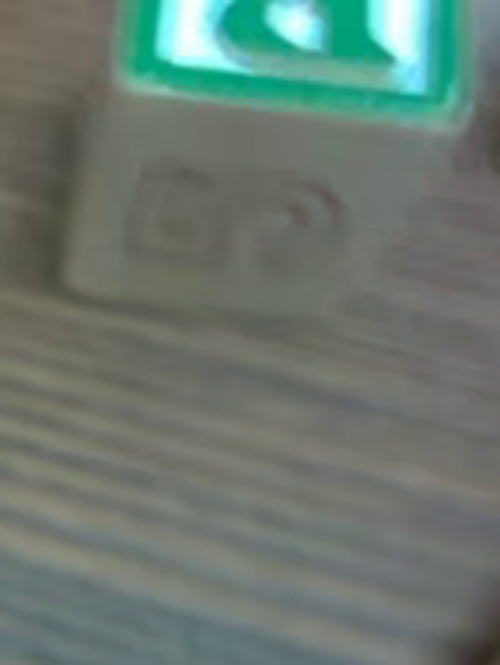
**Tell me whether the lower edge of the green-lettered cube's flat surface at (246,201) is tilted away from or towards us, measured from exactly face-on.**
away

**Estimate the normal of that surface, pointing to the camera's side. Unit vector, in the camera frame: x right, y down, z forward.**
x=-0.04, y=0.80, z=-0.60

